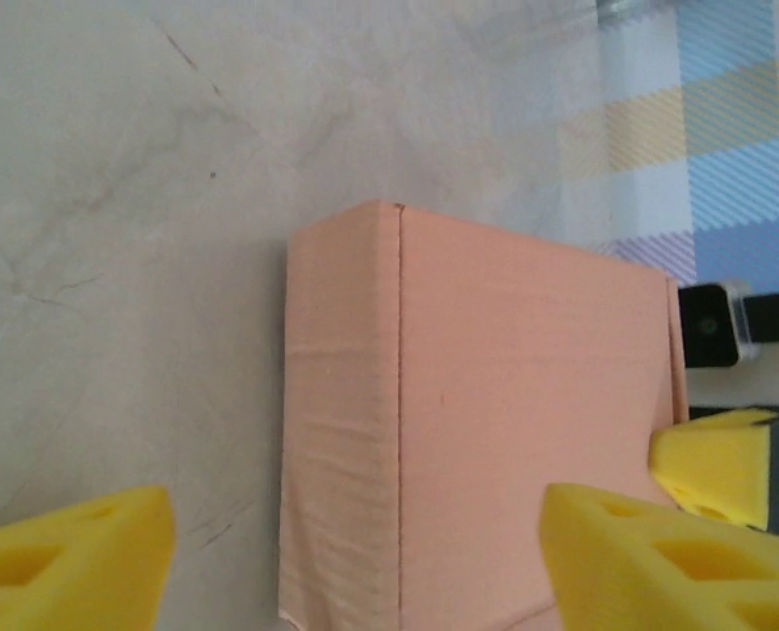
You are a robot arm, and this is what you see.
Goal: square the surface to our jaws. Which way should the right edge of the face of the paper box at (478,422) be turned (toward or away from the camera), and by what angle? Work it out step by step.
Normal (right, down, forward): (0.68, -0.07, -0.73)
Line between the fingertips: (1.00, -0.01, 0.07)
Result: turn it 39° toward the camera
